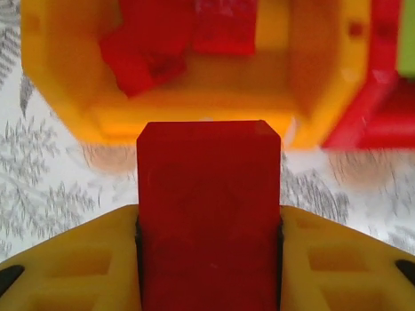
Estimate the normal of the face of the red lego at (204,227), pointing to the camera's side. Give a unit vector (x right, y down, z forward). (0.01, 0.20, -0.98)
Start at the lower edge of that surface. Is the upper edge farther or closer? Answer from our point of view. closer
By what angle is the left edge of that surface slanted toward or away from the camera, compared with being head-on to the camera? 0°
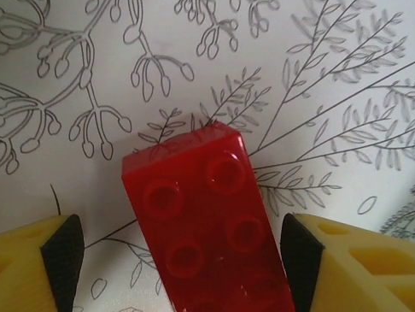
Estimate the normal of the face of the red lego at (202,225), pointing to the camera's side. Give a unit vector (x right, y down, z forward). (0.19, 0.29, -0.94)
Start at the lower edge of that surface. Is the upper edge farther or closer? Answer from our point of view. closer
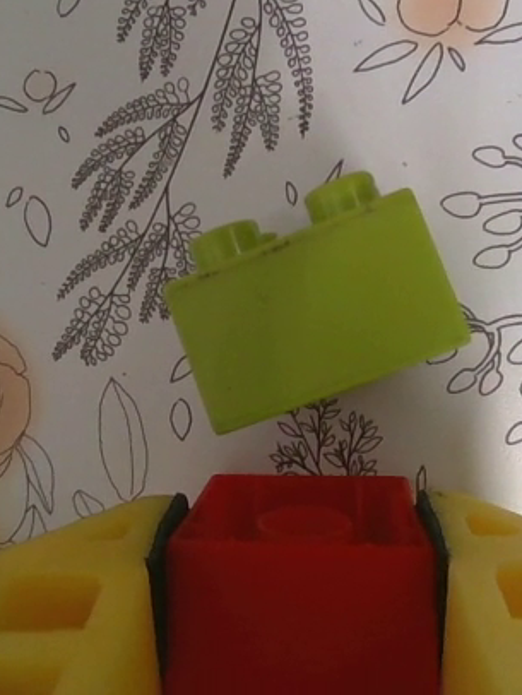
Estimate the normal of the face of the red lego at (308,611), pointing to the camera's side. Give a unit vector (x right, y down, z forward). (-0.11, 0.05, -0.99)
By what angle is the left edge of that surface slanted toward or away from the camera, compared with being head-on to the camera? 3° away
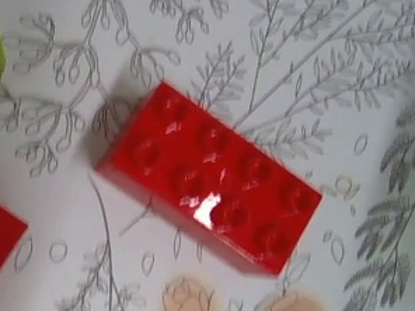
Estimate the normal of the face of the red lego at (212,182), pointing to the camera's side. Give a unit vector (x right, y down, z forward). (0.41, -0.13, -0.90)
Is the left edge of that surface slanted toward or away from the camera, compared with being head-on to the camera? toward
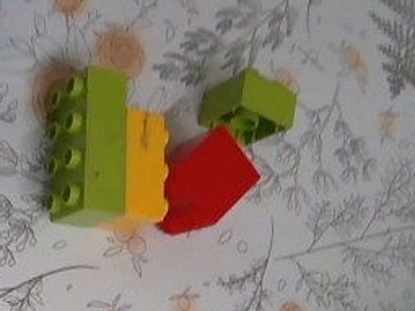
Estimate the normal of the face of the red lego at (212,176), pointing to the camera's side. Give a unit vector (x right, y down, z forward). (0.58, -0.26, -0.77)
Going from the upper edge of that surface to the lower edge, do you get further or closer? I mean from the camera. closer
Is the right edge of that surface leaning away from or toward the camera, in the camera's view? away
